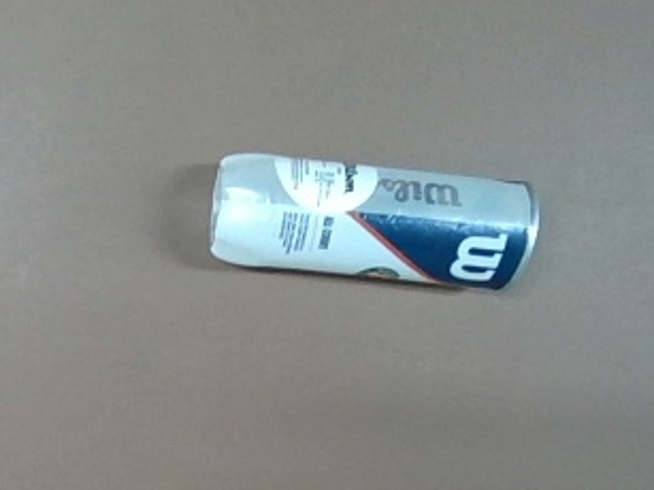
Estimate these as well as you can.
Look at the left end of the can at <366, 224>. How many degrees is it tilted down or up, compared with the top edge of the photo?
8° up

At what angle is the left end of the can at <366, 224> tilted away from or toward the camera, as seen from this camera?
14° toward

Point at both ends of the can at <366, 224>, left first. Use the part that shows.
<211, 203> and <534, 246>

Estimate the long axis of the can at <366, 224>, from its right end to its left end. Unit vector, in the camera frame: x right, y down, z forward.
[-0.97, -0.15, -0.20]

